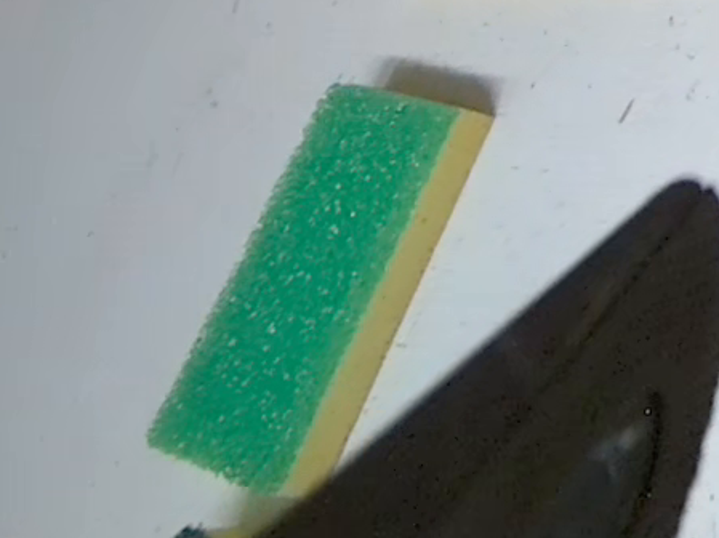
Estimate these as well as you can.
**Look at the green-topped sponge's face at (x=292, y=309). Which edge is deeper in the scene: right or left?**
the left edge

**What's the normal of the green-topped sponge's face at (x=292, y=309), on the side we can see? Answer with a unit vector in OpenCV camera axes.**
x=-0.76, y=-0.13, z=-0.64

